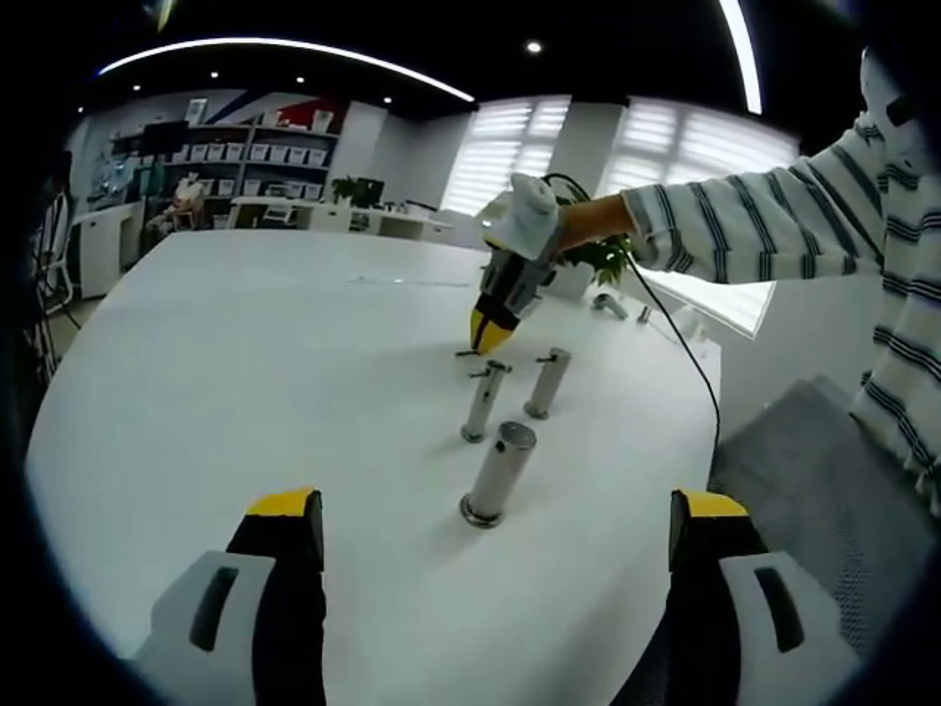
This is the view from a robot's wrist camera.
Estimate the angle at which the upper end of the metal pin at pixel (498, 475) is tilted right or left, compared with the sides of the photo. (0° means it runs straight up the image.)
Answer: 28° right.
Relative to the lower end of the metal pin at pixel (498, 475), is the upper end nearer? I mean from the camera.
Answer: Yes.
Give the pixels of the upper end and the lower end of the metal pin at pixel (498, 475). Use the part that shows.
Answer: (524, 425) and (472, 524)
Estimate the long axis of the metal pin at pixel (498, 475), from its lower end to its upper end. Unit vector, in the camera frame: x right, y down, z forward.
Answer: x=0.29, y=-0.86, z=-0.41
